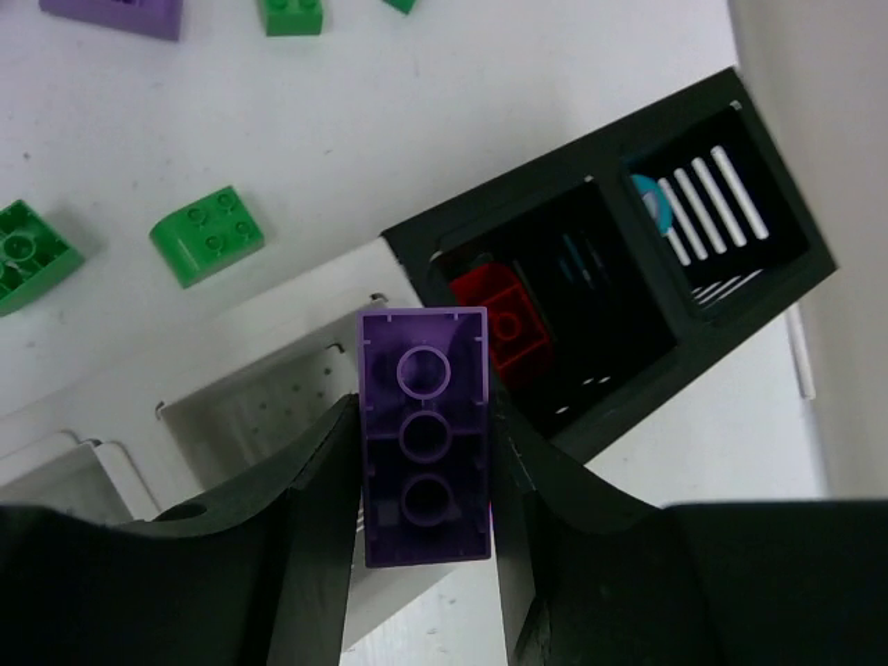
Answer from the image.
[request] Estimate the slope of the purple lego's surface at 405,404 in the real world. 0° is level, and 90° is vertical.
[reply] 13°
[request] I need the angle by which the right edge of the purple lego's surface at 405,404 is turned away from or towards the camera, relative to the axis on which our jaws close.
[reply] away by 8°
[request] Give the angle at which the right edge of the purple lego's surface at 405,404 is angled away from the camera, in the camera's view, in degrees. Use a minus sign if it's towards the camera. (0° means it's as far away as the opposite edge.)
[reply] 4
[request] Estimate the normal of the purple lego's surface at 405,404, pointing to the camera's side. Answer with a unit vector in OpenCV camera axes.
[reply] [0.13, 0.00, -0.99]
